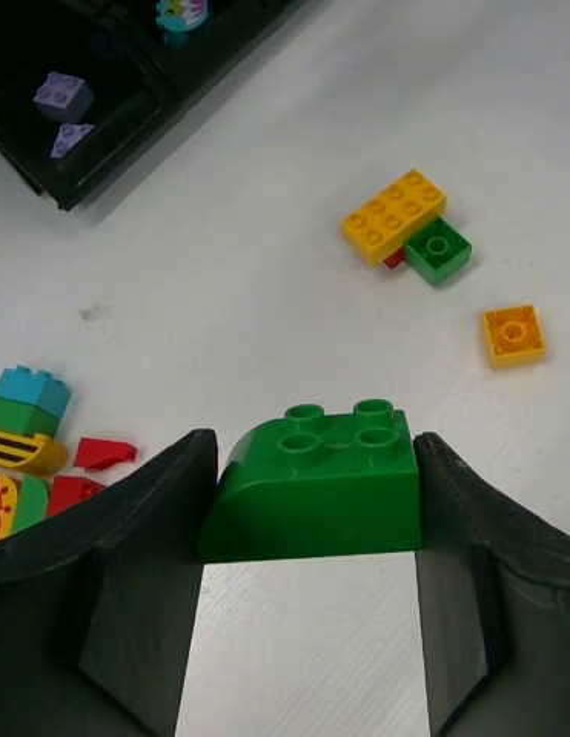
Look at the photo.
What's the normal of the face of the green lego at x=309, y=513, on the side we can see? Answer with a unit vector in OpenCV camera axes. (-0.10, 0.27, -0.96)
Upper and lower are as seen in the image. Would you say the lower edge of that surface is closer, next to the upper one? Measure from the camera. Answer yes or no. no
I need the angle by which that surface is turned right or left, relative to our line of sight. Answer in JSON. {"direction": "left", "degrees": 4}
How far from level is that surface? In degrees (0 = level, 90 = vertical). 38°
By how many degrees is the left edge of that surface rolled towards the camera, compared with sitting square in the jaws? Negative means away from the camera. -1
